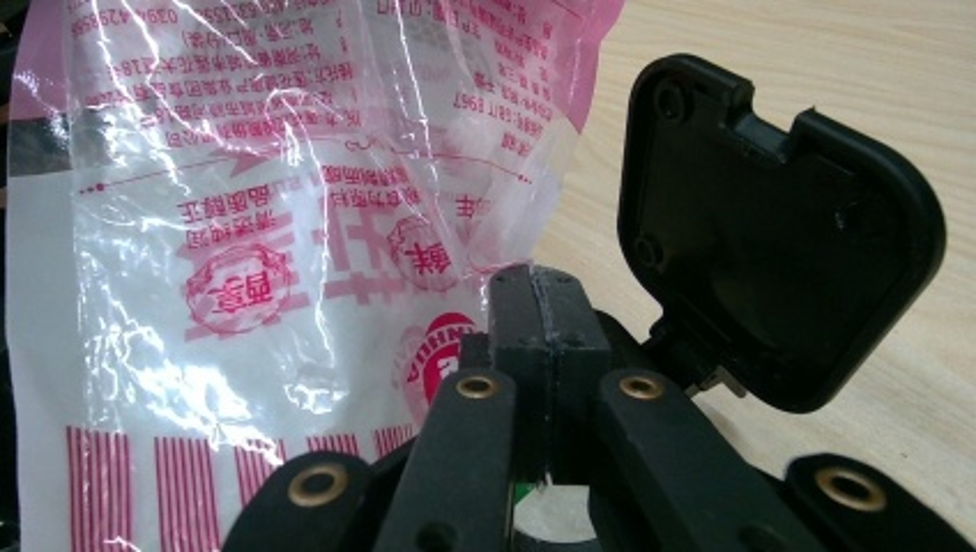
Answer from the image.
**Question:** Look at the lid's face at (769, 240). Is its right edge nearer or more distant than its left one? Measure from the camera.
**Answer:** nearer

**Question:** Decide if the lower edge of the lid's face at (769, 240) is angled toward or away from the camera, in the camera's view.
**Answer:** away from the camera

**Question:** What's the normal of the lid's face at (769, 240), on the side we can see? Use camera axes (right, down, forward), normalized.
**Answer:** (-0.89, 0.41, -0.20)

